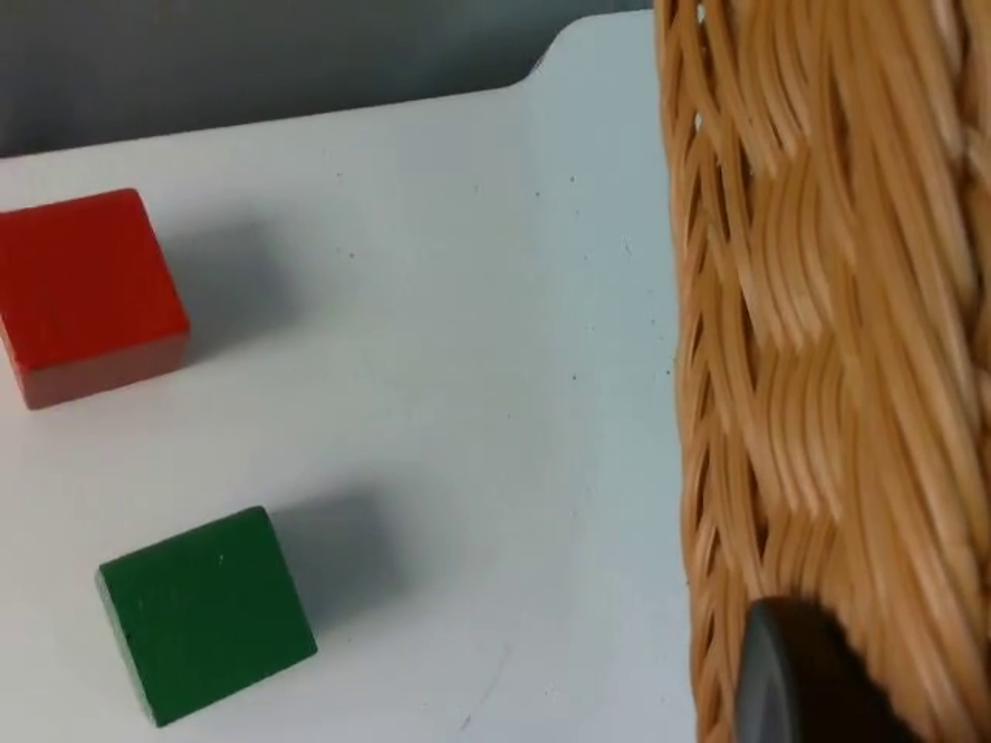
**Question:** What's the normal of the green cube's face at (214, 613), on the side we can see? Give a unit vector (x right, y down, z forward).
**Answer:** [0.40, -0.28, -0.87]

